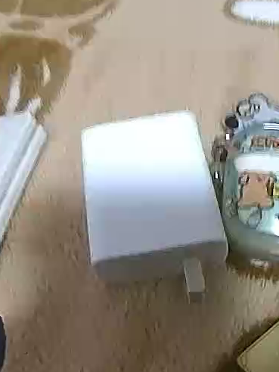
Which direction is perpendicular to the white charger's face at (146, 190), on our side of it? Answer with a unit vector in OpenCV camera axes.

(-0.14, -0.50, -0.86)

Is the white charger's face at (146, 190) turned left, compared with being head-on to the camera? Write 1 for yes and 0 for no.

1

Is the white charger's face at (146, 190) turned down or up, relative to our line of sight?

Up.

